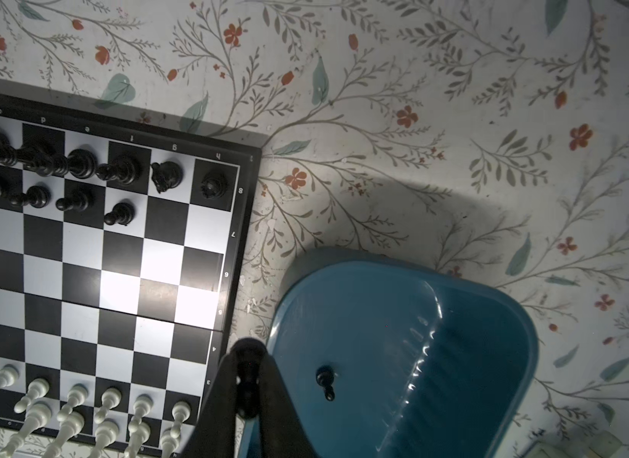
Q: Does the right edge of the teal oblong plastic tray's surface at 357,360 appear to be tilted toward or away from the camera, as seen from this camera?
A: Away
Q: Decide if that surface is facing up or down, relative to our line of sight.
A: Down
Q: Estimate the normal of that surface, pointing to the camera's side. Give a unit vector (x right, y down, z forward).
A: [0.19, 0.24, -0.95]
